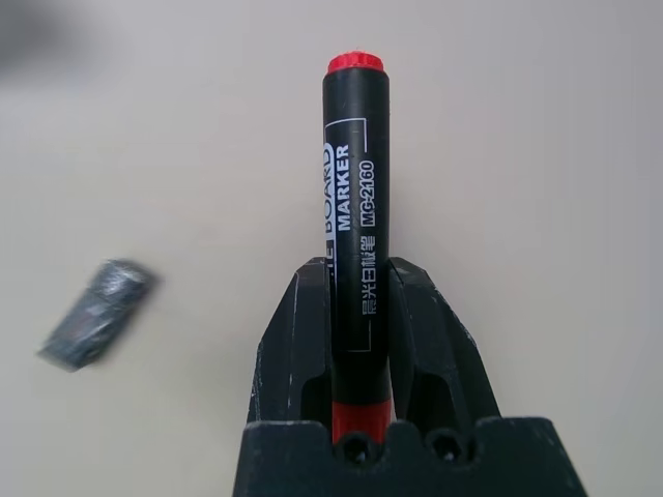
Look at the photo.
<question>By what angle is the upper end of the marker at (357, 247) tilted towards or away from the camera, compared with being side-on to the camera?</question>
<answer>0°</answer>
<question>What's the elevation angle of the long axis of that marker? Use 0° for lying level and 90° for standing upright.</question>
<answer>8°</answer>
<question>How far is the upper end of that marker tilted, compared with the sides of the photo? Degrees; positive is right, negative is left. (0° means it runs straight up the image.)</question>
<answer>-1</answer>
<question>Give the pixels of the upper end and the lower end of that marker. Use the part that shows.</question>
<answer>(354, 52) and (359, 443)</answer>
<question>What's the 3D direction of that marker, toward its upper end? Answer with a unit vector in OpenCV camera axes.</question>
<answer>(-0.01, -1.00, 0.00)</answer>
